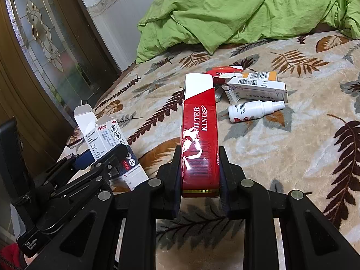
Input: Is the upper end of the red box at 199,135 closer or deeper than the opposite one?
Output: deeper
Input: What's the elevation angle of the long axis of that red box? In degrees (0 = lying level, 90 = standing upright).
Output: 19°
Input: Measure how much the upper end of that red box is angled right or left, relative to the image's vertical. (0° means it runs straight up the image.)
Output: 1° right
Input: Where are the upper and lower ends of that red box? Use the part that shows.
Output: 200,73 and 198,197
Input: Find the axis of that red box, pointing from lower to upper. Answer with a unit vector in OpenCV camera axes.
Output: (0.07, -0.92, 0.38)
